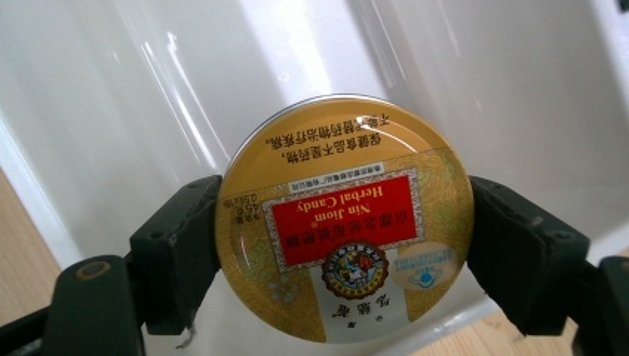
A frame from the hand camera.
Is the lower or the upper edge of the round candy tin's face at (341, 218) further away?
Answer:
Lower
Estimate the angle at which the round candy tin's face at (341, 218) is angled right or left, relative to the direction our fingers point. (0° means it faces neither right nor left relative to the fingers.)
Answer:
2 degrees right
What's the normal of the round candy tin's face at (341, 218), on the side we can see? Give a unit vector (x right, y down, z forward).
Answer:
(0.05, 0.19, -0.98)
